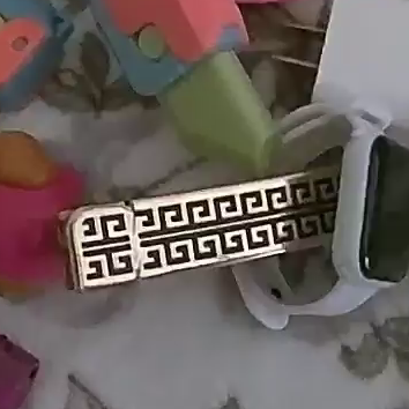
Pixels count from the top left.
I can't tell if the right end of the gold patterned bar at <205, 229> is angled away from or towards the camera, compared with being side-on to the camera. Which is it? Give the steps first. Ends: right <346, 200>; left <64, 253>
Axis, left to right (right, down, forward): [0.92, -0.16, 0.35]
Result: away
